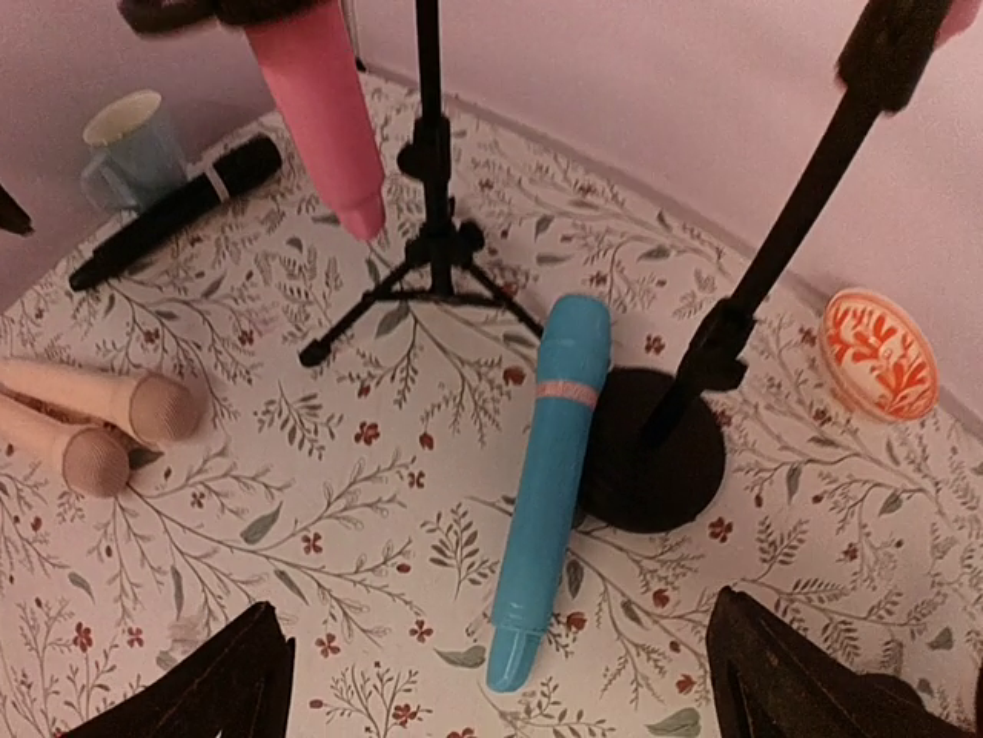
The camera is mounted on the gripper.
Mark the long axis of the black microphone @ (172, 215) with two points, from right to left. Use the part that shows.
(278, 150) and (72, 289)
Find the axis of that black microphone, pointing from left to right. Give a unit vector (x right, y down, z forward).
(0.77, -0.57, 0.30)
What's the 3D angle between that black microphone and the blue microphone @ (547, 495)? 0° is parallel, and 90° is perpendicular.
38 deg.
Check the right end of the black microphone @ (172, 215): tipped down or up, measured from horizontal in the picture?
Up.
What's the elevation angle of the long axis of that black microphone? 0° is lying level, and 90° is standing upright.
4 deg.
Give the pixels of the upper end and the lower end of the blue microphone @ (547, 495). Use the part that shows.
(583, 296) and (503, 692)
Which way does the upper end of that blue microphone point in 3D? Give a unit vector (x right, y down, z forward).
(0.22, -0.91, 0.35)
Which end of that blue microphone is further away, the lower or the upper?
The upper end.
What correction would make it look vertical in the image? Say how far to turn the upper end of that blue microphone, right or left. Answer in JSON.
{"turn": "left", "degrees": 11}
